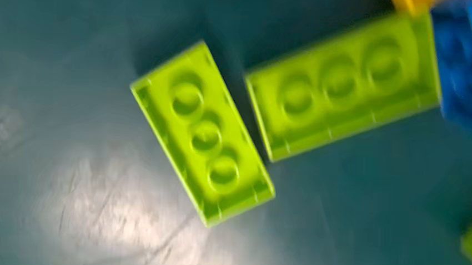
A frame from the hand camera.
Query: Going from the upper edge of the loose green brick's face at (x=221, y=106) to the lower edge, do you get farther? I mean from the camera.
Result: yes
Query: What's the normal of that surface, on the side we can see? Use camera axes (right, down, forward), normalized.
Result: [0.21, 0.30, -0.93]
